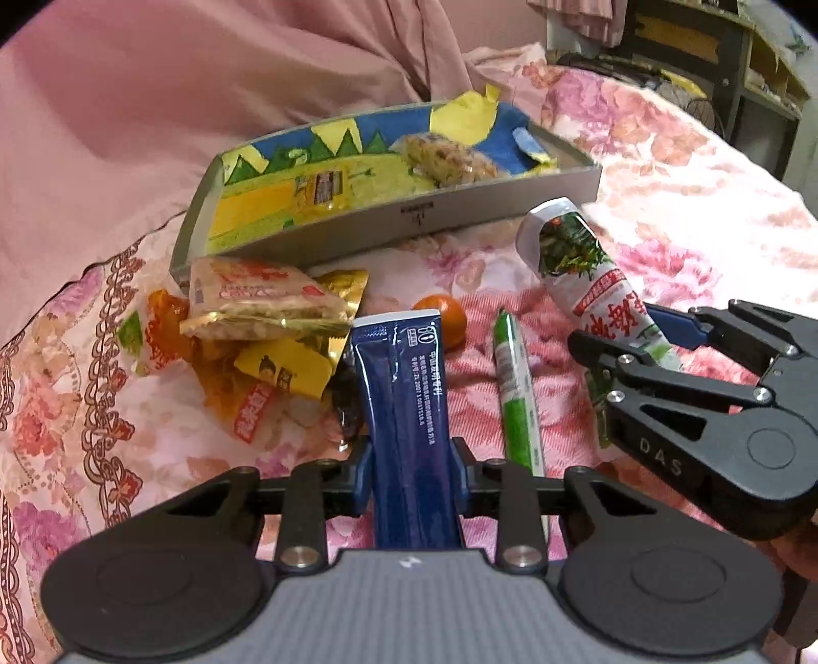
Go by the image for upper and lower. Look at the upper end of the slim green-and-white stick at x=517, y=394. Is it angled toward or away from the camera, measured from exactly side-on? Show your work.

Ends: upper x=501, y=309; lower x=529, y=479
Axis, lower to upper (right, down, forward): [0.00, -0.79, 0.61]
Result: Away.

